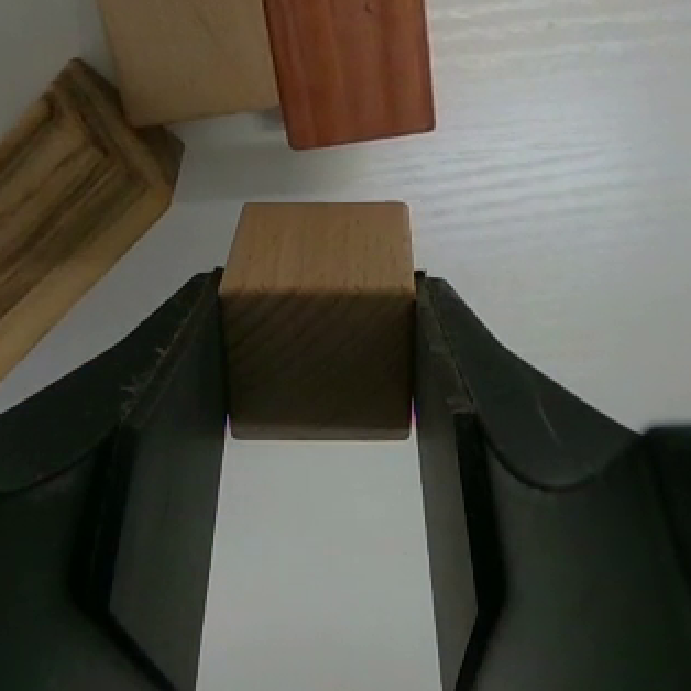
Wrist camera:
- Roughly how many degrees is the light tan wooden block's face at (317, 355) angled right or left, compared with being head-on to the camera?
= 8 deg left
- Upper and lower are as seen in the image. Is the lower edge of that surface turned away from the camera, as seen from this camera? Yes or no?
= Yes
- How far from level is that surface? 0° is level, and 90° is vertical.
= 9 deg
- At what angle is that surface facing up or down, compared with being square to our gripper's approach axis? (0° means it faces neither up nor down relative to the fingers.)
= 25 deg up
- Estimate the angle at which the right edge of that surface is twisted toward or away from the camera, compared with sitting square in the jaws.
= 4 deg toward
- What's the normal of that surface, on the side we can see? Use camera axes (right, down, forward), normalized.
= (-0.08, 0.57, -0.82)
